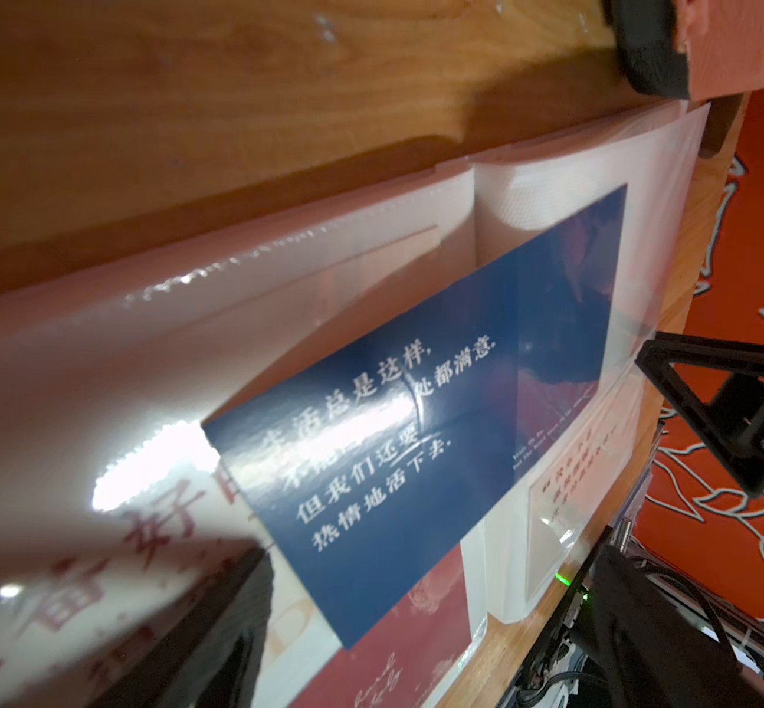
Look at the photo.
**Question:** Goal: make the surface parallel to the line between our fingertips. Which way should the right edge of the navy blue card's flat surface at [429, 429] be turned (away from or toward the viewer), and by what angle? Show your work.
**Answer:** Normal (right, down, forward): (0.57, 0.35, -0.74)
Line between the fingertips: (0.99, 0.00, -0.12)
Result: Turn it 41 deg toward the viewer.

